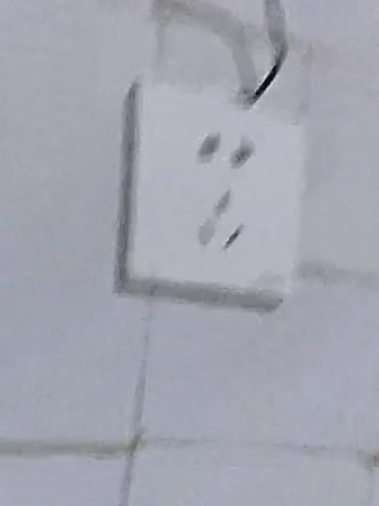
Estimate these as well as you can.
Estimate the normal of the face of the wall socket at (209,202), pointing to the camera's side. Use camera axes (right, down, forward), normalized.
[0.46, 0.12, -0.88]
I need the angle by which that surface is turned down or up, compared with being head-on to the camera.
4° down.
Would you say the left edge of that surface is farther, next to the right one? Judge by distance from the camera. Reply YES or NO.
NO
